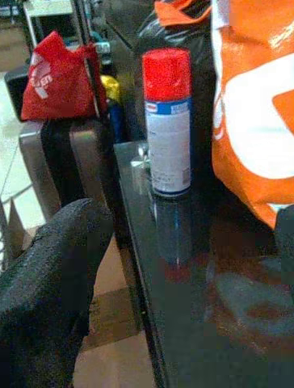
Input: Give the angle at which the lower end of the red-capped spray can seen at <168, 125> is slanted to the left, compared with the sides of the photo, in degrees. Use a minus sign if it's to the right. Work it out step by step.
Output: Ends: lower <170, 196>; upper <166, 48>
Result: -2
